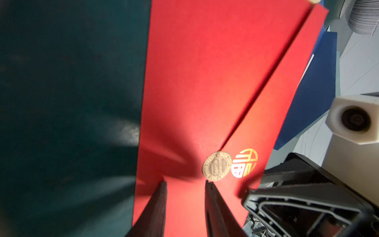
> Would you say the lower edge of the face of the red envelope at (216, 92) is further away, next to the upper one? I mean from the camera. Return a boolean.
True
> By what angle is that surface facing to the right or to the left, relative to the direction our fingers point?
19° to the right
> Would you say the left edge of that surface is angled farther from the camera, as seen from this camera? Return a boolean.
False
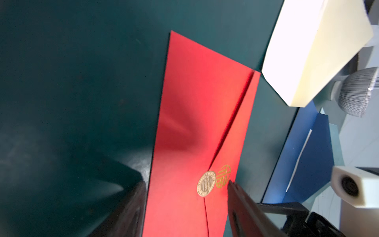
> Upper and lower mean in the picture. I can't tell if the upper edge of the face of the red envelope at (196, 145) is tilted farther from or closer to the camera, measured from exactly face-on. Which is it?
Closer to the camera
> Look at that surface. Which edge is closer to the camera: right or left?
The left edge
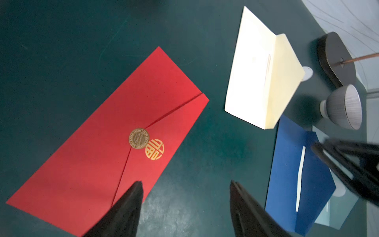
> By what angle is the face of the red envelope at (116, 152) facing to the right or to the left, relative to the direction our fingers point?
29° to the right
